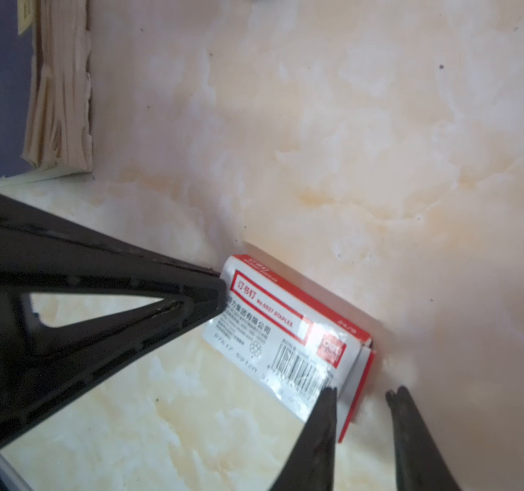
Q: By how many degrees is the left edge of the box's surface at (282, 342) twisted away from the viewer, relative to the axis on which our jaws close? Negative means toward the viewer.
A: 19
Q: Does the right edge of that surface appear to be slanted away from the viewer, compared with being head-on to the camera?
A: no
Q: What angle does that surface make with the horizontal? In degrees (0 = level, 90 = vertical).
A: 1 degree
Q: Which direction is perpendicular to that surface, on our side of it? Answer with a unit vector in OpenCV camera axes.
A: [-0.63, -0.02, -0.78]
